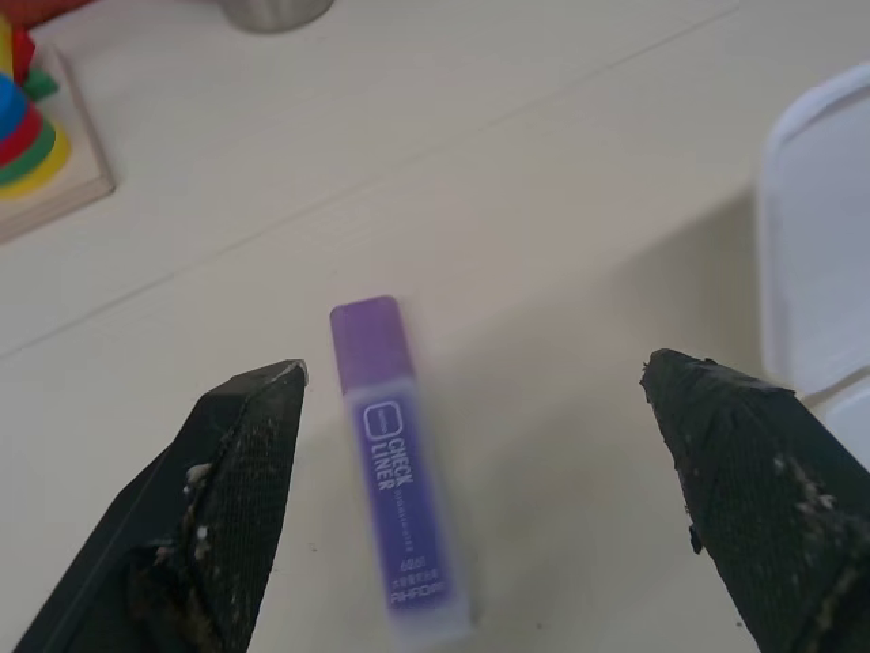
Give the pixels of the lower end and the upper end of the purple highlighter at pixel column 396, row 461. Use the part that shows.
column 431, row 645 and column 366, row 298
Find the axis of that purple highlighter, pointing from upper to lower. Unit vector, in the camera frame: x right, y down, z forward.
x=0.21, y=0.85, z=-0.47
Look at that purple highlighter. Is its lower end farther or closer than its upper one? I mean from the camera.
Closer.
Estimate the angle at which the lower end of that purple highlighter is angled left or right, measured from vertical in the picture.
Right by 11 degrees.
